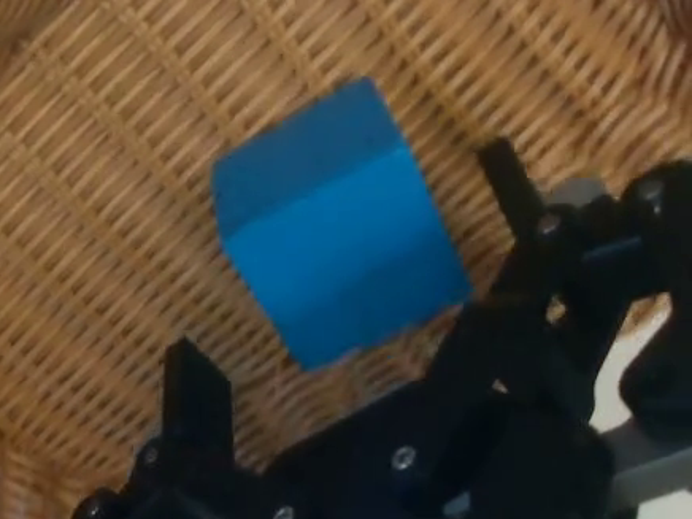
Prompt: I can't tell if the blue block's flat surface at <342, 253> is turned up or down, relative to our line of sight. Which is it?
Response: down

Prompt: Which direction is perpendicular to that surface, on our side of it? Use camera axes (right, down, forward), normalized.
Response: [0.11, 0.46, -0.88]

